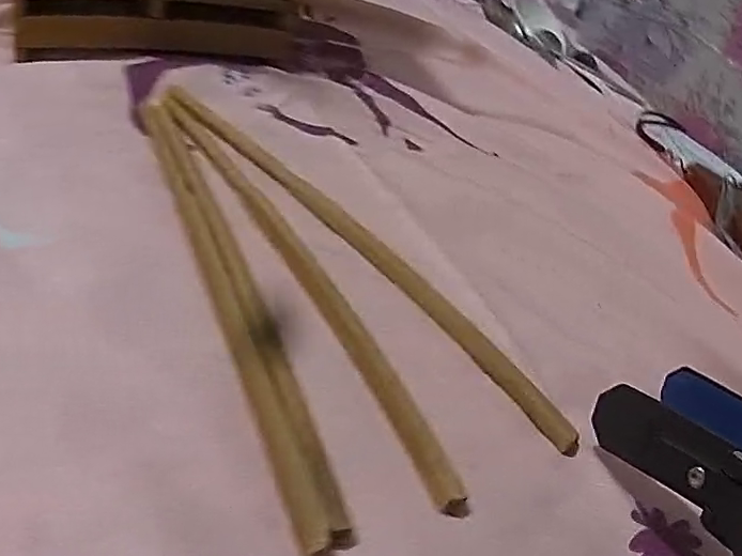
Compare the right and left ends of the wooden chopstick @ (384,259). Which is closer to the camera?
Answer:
Right
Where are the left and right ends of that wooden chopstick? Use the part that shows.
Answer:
(169,91) and (576,451)
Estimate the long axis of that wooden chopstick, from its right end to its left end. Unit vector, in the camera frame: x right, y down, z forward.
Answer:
(-0.68, -0.60, 0.42)
